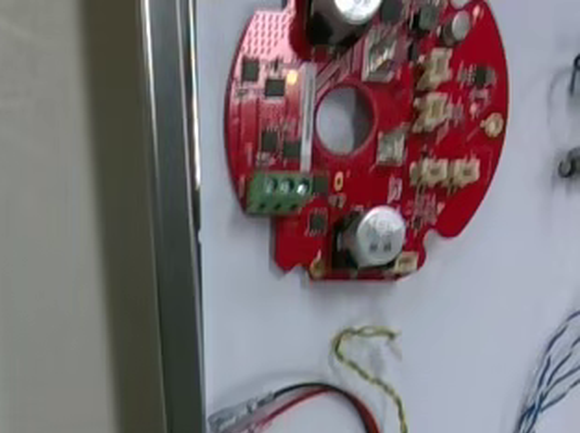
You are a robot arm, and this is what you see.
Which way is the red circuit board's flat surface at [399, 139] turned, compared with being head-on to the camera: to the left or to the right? right
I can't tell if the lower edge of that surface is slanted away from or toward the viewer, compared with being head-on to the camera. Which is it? toward
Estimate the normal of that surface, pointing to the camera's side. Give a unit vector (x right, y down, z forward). [0.34, -0.14, -0.93]
